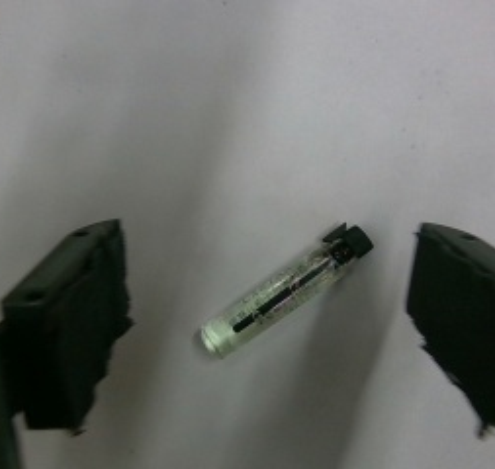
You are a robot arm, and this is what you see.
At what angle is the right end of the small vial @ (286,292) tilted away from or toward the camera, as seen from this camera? Toward the camera by 6°
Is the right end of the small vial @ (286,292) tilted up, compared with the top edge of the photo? Yep
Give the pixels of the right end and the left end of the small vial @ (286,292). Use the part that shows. (366,235) and (206,348)
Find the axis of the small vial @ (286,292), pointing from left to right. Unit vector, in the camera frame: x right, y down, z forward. (0.80, -0.59, -0.10)
